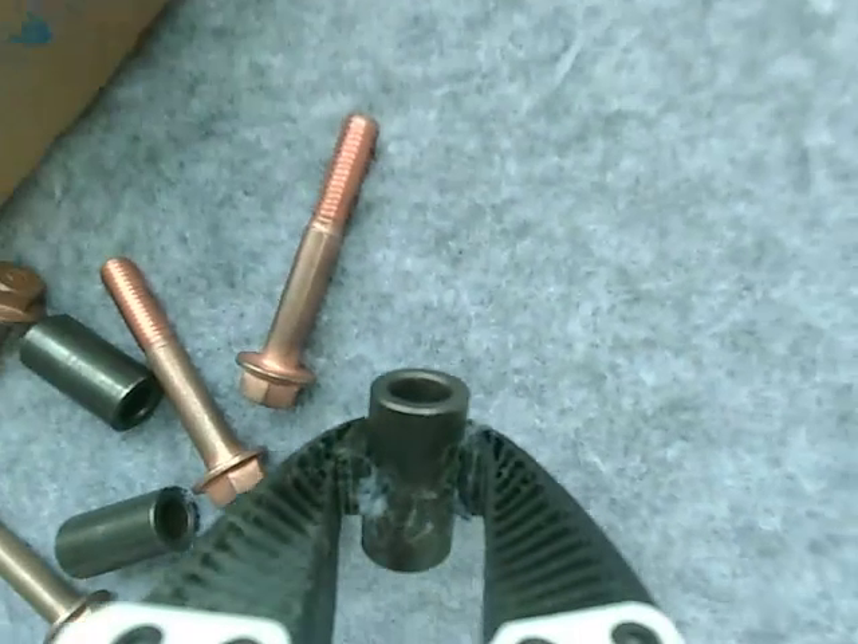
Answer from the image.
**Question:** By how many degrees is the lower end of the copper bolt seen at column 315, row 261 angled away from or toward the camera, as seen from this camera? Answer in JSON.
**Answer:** {"direction": "away", "degrees": 2}

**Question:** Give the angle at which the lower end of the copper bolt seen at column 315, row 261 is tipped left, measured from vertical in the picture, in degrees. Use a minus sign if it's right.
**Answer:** 20

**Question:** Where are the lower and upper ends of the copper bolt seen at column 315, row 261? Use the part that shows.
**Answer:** column 262, row 404 and column 367, row 116

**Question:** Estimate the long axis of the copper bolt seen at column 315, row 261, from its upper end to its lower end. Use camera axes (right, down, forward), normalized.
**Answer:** x=-0.35, y=0.94, z=0.06

